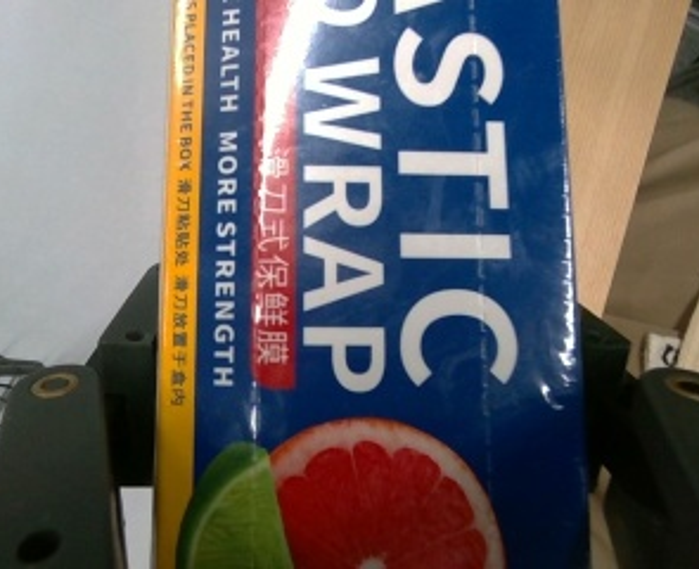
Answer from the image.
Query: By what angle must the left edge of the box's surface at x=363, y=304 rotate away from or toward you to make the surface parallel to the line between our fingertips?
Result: turn it 2 deg toward me
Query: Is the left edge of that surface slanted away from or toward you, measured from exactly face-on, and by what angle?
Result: 6 deg toward me
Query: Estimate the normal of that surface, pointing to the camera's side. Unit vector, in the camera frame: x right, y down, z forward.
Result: x=0.09, y=-0.12, z=-0.99
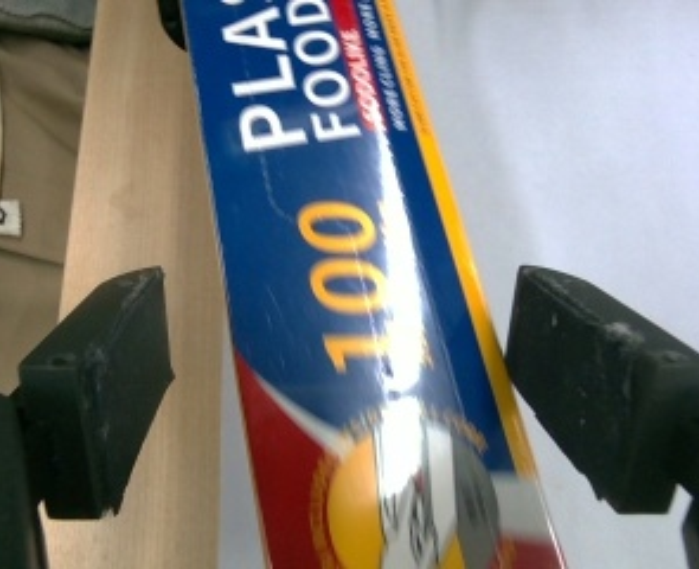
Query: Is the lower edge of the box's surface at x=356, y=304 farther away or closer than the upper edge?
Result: closer
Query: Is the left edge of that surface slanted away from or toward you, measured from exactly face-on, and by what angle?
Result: 7 deg toward me
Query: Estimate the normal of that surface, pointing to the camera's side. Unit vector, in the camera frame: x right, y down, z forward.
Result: x=0.10, y=-0.28, z=-0.96
